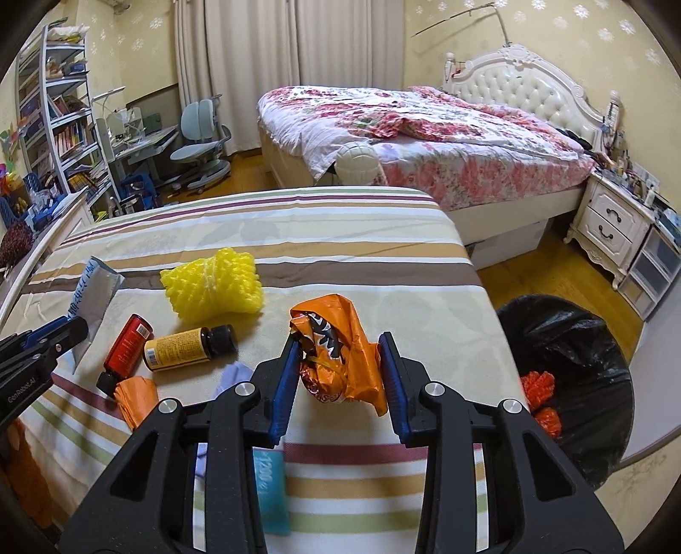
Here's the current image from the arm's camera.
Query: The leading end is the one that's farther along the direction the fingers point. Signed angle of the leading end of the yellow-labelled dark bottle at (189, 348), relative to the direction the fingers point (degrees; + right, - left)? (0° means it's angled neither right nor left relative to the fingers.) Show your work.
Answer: Ends: right (235, 336); left (143, 360)
Axis, left to right (right, down, forward): x=0.92, y=-0.26, z=0.29
Fingers: x=0.00, y=-0.26, z=0.97
Result: 69
